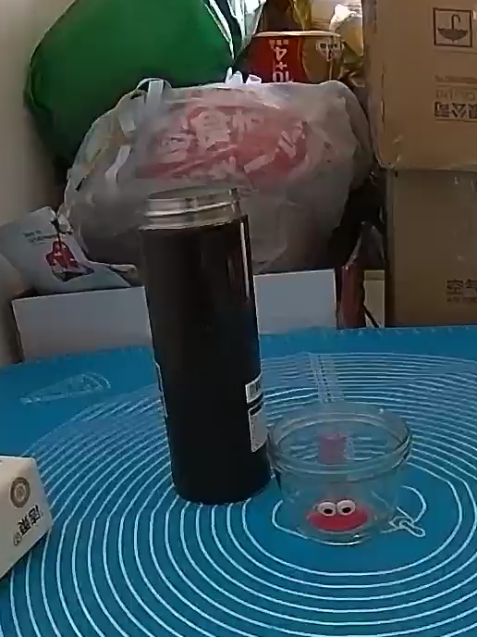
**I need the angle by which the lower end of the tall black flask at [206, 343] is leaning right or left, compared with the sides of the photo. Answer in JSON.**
{"direction": "right", "degrees": 5}

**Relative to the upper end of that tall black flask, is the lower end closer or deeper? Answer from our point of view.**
Deeper.

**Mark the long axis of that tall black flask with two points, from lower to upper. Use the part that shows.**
[222, 505] and [192, 182]

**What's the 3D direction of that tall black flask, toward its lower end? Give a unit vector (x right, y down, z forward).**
x=0.07, y=0.97, z=0.24

